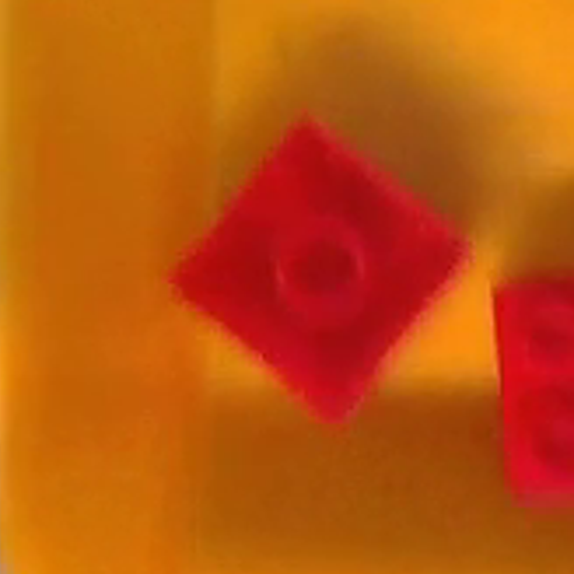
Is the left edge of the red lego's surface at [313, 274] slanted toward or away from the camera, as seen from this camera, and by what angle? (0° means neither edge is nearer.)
away by 3 degrees
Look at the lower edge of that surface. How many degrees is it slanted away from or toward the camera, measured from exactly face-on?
toward by 2 degrees
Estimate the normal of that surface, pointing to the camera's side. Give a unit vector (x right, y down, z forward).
x=-0.08, y=-0.02, z=-1.00
